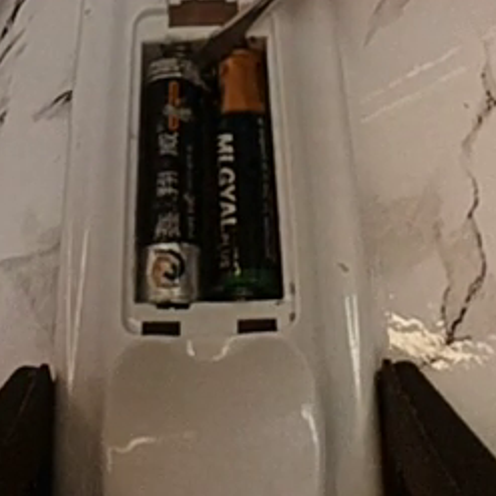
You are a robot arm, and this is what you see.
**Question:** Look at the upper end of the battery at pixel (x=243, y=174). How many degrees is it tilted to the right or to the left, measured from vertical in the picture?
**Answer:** 2° left

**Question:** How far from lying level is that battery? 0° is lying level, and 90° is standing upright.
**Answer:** 1°

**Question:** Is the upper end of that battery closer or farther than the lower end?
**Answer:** farther

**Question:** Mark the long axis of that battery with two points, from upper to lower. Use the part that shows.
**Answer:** (x=238, y=49) and (x=248, y=299)

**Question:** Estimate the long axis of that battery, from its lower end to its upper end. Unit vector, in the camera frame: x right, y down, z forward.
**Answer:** [-0.04, -0.96, 0.28]

